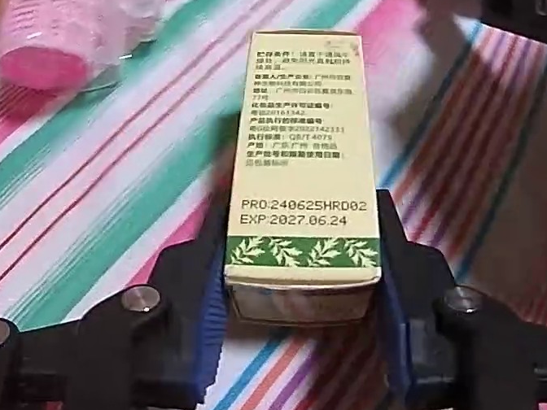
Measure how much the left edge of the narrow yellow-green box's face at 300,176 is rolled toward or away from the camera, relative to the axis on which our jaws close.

away from the camera by 1 degree

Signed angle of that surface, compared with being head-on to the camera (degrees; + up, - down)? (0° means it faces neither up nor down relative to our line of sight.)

31

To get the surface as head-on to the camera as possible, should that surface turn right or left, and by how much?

0 degrees

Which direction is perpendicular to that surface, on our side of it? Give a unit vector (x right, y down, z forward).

x=-0.04, y=-0.46, z=-0.88

